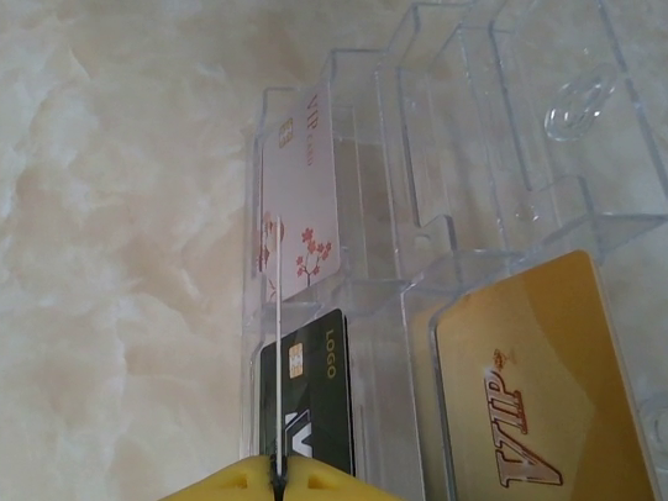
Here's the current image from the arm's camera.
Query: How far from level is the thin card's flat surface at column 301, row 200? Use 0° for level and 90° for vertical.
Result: 61°
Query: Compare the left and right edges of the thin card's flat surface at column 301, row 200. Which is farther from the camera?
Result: the left edge
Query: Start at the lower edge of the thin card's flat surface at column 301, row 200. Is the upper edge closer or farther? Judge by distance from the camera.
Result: farther
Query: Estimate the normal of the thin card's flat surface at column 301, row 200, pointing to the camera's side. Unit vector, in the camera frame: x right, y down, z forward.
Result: (-0.75, -0.27, -0.60)
